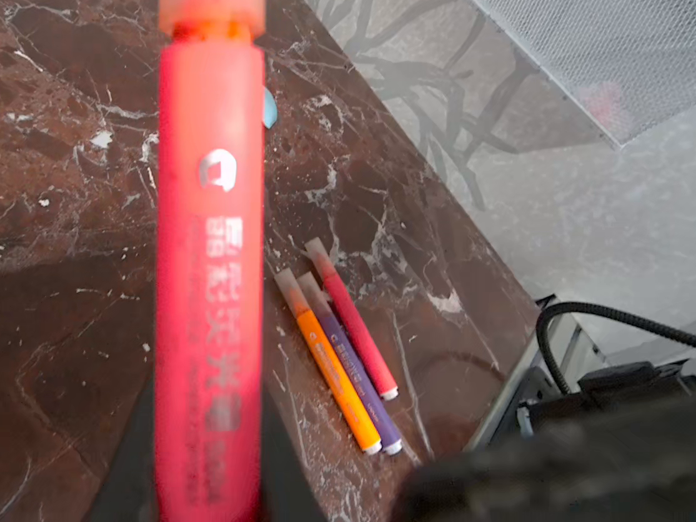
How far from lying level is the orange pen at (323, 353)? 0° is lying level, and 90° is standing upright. 2°.
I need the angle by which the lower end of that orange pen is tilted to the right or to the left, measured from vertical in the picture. 28° to the right.
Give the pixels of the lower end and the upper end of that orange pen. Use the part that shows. (375, 453) and (280, 271)
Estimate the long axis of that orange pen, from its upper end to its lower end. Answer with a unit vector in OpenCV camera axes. x=0.52, y=0.85, z=-0.11
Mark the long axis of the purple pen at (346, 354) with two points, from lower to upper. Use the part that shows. (399, 452) and (303, 274)
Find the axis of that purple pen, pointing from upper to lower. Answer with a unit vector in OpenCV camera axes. x=0.52, y=0.85, z=-0.12
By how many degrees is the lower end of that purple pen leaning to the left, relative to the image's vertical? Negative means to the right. -29
